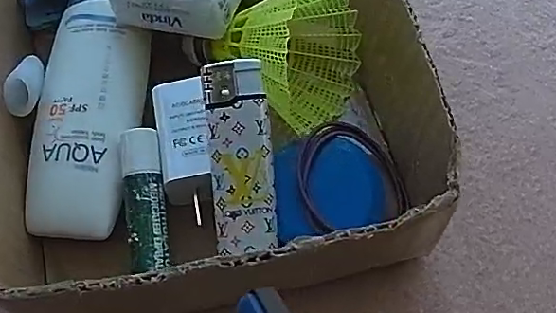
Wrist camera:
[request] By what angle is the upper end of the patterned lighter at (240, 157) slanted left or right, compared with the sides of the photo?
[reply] left by 5°
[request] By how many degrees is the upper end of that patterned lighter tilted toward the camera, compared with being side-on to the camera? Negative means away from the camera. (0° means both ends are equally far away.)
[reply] 1
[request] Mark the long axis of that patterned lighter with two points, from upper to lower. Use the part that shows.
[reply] (230, 60) and (246, 255)
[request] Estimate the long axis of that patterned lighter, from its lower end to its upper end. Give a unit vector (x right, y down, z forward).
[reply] [-0.09, -1.00, -0.02]
